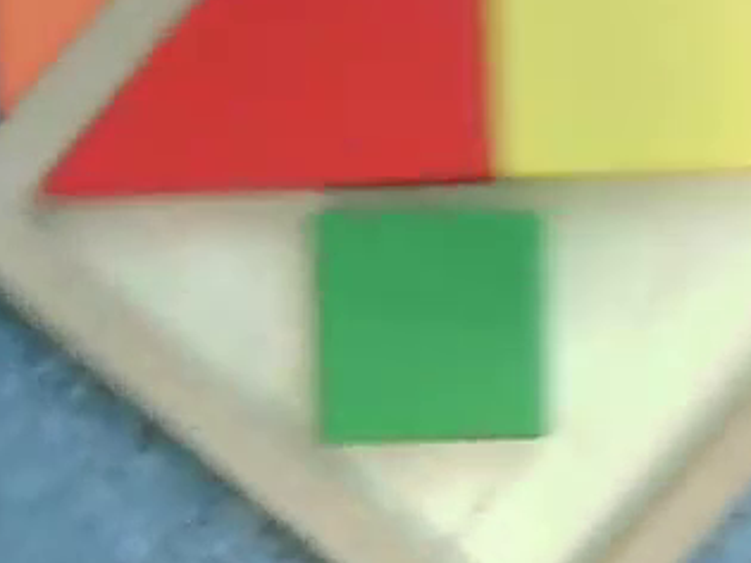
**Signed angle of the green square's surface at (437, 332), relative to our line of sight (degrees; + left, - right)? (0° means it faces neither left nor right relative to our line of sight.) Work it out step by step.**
Normal (right, down, forward): x=-0.24, y=-0.02, z=-0.97
Result: 11

